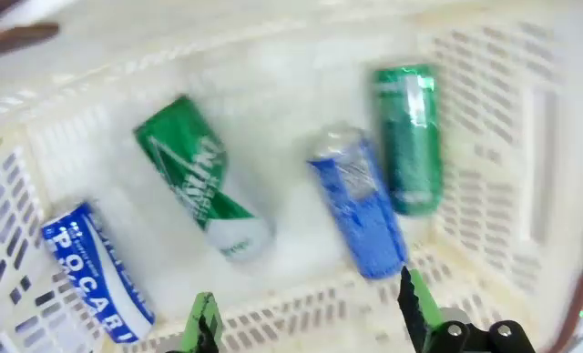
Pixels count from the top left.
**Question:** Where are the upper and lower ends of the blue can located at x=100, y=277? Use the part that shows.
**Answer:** x=65, y=211 and x=140, y=339

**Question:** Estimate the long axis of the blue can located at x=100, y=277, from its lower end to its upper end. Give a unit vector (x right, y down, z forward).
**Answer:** [-0.25, -0.92, -0.32]

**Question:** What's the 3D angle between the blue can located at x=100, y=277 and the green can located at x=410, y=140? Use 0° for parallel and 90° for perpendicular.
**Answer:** 12°

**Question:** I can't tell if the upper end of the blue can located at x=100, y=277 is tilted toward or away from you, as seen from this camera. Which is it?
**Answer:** toward

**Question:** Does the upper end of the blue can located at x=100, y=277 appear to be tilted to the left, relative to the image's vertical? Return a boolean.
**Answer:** true

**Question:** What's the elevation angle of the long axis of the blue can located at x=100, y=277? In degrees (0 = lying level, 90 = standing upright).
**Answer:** 1°

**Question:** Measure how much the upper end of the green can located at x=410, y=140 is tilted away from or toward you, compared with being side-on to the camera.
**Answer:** 5° toward

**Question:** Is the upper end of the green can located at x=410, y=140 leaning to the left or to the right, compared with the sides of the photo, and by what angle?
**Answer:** 6° left

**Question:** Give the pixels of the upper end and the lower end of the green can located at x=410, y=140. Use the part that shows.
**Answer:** x=400, y=65 and x=417, y=215

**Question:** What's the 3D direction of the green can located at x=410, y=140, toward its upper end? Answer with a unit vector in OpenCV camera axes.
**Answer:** [-0.16, -0.98, -0.15]

